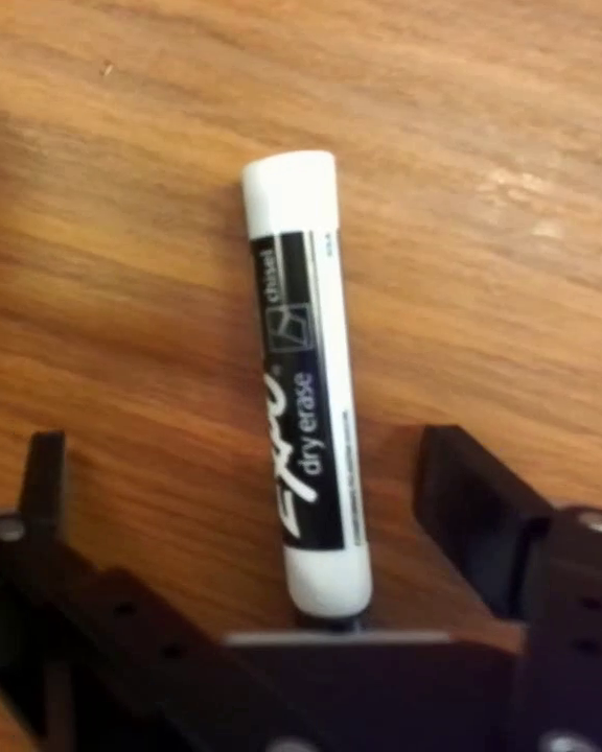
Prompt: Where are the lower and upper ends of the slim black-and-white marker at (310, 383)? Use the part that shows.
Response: (328, 617) and (292, 152)

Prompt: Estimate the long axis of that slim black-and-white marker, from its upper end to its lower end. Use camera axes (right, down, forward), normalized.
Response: [0.07, 0.99, 0.07]

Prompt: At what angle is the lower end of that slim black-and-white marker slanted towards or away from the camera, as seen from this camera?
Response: Away from the camera by 5 degrees.

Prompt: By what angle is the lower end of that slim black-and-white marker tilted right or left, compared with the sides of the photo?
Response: Right by 4 degrees.

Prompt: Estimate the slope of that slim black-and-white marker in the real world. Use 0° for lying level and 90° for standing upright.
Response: 1 degree.

